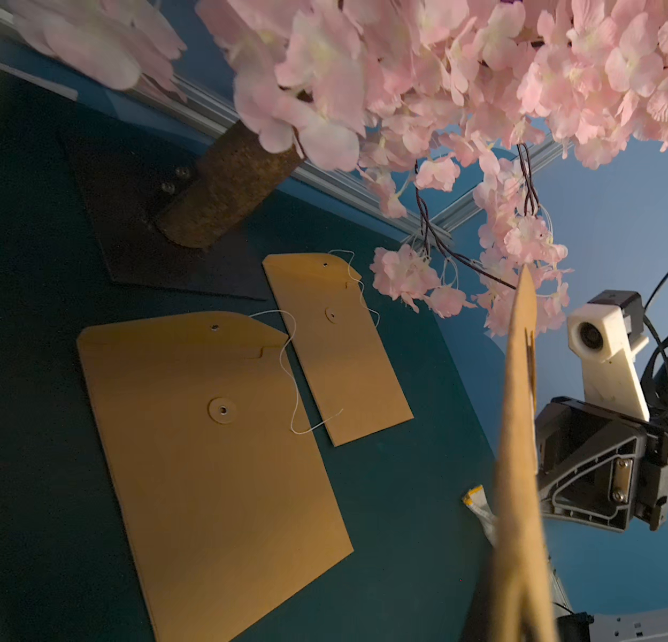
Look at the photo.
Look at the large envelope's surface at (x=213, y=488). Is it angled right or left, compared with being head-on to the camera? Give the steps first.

Normal (right, down, forward): (0.66, -0.44, -0.62)
Result: right

